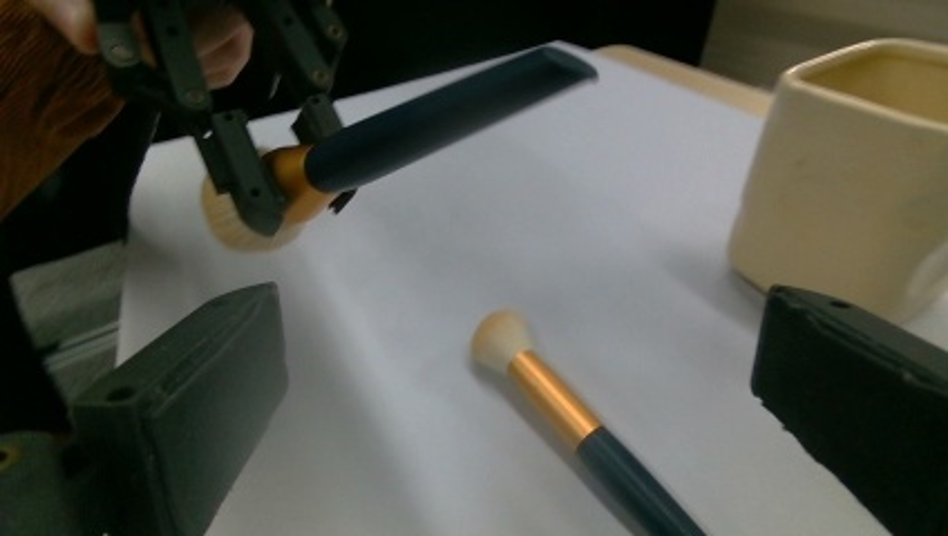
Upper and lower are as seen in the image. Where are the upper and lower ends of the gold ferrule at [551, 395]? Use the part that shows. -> [515, 355] and [588, 436]
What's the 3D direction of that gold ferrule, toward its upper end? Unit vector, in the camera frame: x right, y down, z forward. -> x=-0.56, y=-0.57, z=0.60
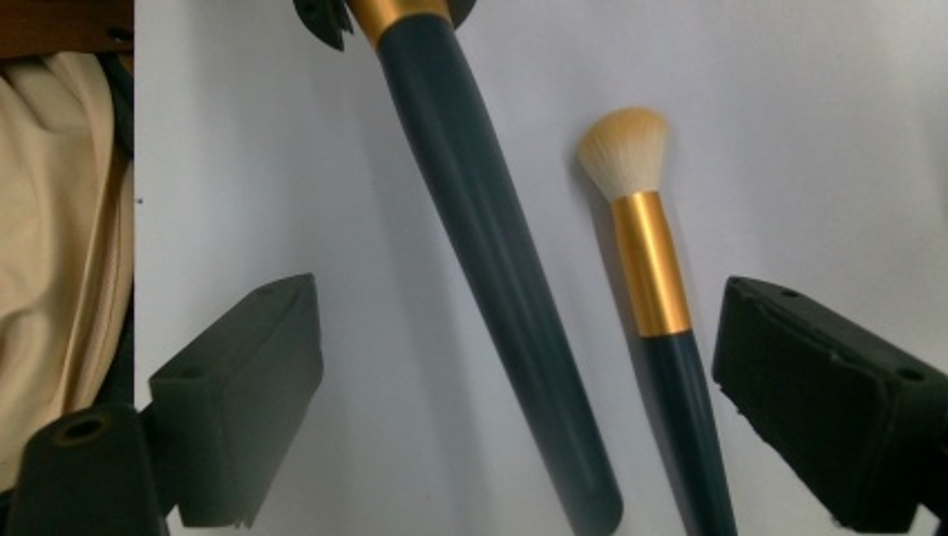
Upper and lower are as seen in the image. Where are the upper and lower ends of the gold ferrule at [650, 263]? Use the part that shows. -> [634, 194] and [666, 334]
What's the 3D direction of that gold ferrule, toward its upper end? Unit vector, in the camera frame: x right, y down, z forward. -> x=-0.21, y=-0.98, z=0.04
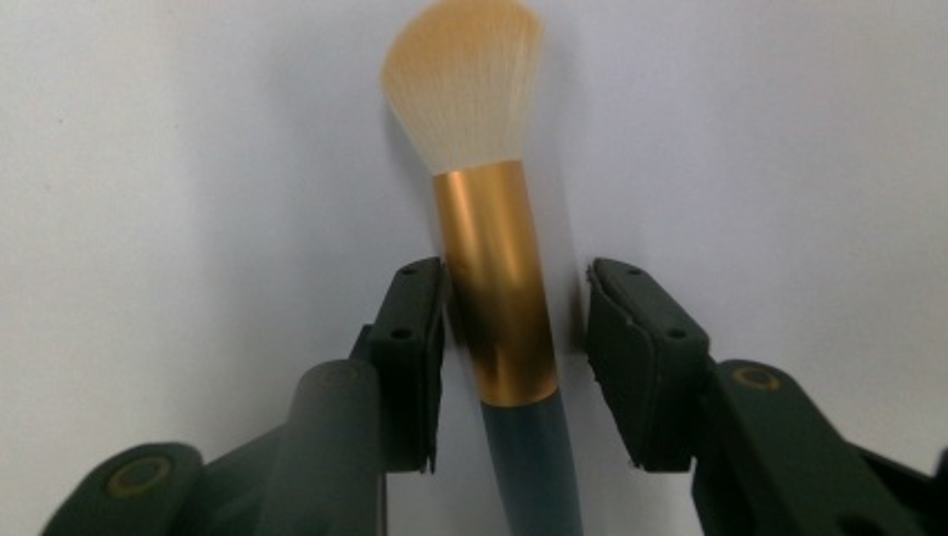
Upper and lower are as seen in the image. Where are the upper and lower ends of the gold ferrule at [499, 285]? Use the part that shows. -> [476, 167] and [523, 405]
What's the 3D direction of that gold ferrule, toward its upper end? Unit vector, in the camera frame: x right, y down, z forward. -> x=-0.20, y=-0.97, z=-0.13
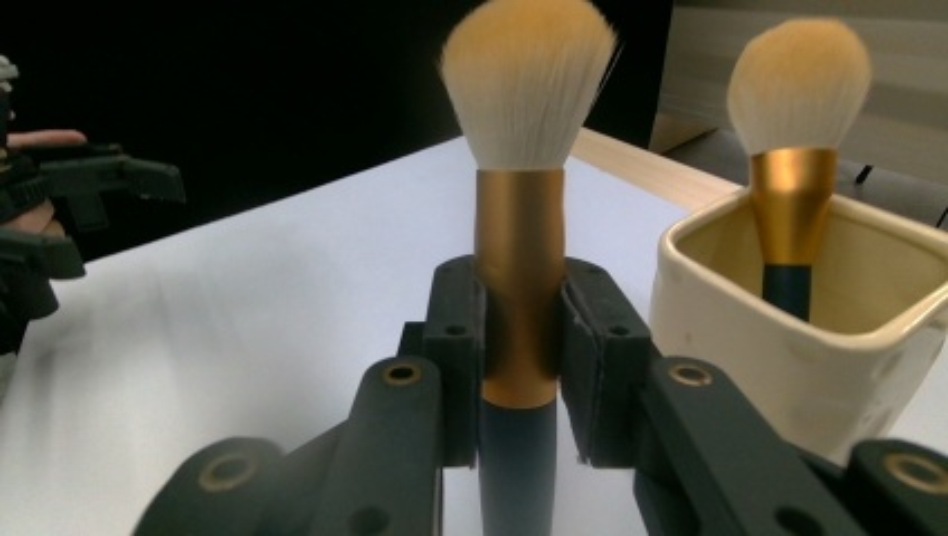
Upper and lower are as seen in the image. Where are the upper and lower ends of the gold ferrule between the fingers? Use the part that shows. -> [521, 170] and [523, 408]
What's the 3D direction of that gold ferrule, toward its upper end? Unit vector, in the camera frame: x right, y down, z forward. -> x=-0.04, y=-0.94, z=-0.34
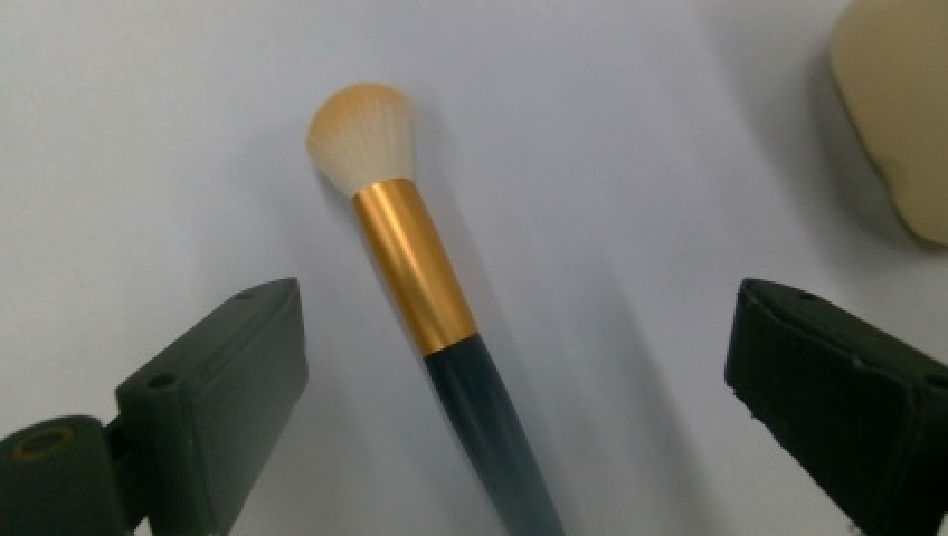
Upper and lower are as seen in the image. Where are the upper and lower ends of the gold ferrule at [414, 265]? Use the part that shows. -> [377, 184] and [450, 344]
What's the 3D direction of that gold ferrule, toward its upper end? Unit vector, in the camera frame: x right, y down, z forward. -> x=-0.42, y=-0.91, z=0.05
